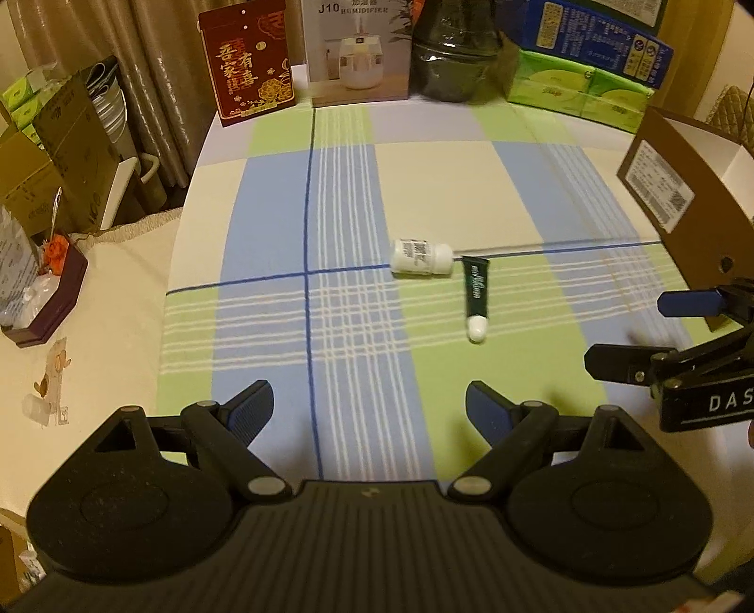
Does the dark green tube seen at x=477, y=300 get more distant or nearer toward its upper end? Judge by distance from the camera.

More distant.

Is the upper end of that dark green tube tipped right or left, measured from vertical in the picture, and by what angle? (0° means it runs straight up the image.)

1 degree left.

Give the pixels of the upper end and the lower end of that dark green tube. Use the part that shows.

x=475, y=256 and x=477, y=344

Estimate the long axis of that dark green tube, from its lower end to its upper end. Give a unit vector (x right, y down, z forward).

x=0.16, y=-0.78, z=0.60

